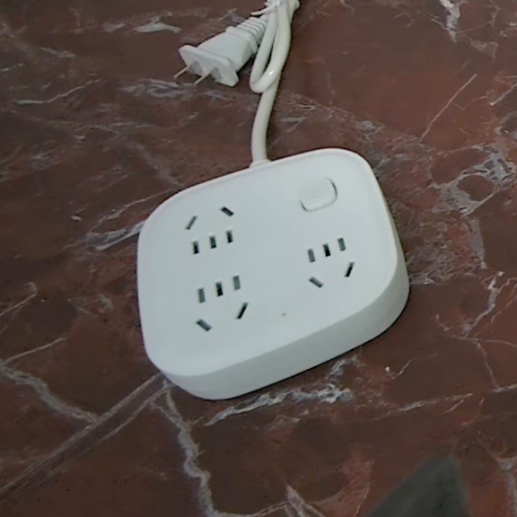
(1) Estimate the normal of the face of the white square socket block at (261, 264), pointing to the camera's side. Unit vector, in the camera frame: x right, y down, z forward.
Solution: x=-0.35, y=-0.51, z=-0.78
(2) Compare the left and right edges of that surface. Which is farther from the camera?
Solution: the left edge
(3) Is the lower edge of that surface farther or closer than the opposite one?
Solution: closer
